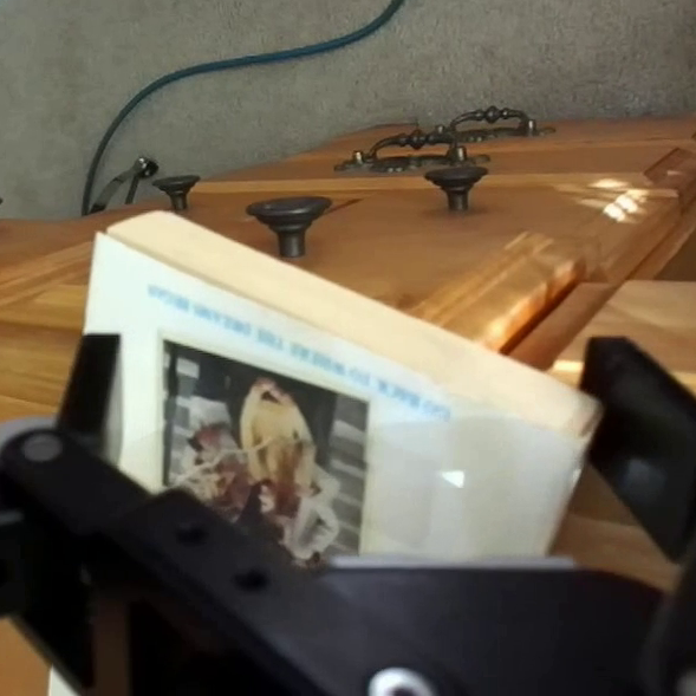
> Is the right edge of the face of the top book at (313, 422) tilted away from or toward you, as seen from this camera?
Toward
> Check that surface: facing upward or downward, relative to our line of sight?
Down
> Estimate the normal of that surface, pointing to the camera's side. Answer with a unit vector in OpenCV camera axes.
[-0.41, 0.29, -0.87]
